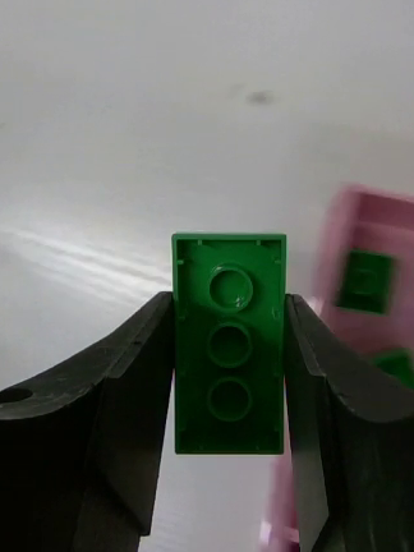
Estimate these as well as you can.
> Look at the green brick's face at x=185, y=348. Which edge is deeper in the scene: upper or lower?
Lower.
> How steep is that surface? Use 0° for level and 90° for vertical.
6°.
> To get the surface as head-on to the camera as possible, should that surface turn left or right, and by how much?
Turn it 7° right.
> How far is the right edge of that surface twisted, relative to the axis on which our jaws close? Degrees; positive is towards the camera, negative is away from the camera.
-1
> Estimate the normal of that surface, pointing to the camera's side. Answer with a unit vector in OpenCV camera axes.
[-0.07, 0.08, -0.99]
